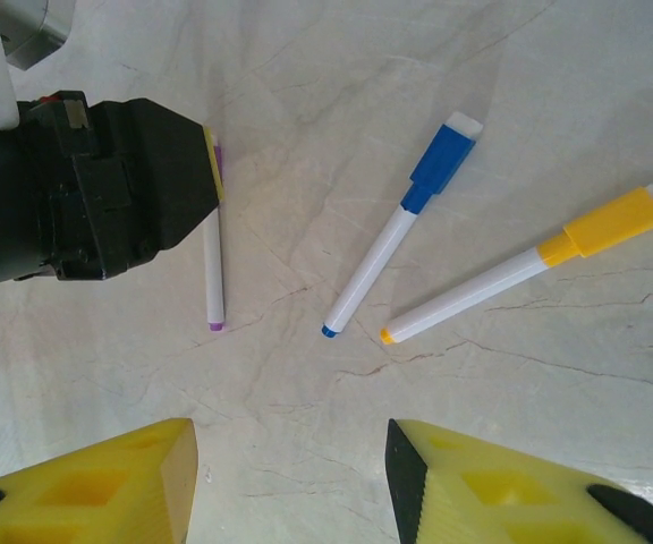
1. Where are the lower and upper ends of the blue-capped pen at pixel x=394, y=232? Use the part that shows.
x=325, y=335 and x=469, y=117
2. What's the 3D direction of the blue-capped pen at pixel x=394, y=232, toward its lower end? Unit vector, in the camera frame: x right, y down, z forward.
[-0.46, 0.76, 0.45]
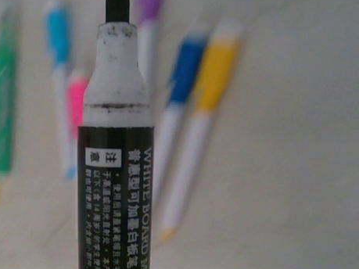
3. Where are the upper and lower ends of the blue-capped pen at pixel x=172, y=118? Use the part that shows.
x=197, y=23 and x=150, y=202
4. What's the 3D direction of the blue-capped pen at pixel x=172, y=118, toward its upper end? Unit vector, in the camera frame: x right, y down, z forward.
[0.25, -0.95, -0.17]
